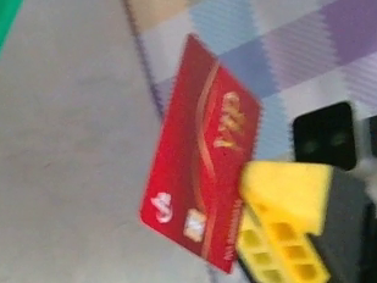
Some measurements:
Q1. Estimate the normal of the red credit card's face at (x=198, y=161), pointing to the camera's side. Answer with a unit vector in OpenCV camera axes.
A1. (0.76, -0.20, -0.62)

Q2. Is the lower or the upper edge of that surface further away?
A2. Upper

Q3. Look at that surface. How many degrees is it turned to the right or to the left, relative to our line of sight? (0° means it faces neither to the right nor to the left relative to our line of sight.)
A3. 51 deg right

